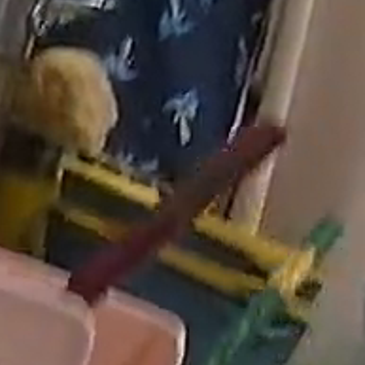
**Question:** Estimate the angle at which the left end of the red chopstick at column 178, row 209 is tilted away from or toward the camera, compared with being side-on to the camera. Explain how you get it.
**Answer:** Ends: left column 78, row 300; right column 278, row 120
Axis, right to left (right, down, forward): [-0.72, 0.68, -0.12]
Result: Toward by 6°

